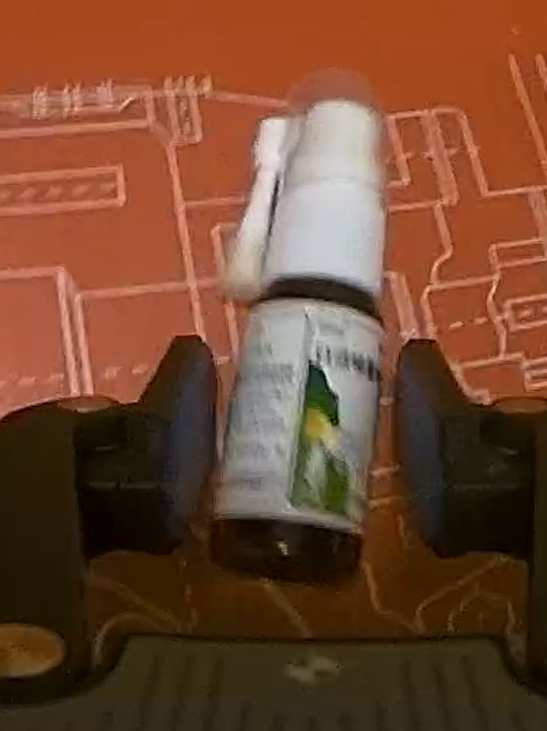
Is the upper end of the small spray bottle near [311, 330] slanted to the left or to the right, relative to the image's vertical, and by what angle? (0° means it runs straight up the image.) 4 deg right
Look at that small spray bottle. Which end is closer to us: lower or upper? lower
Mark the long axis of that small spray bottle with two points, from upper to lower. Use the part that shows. [331, 78] and [291, 580]
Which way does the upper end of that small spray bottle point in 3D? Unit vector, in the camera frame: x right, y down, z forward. [0.09, -0.87, 0.48]
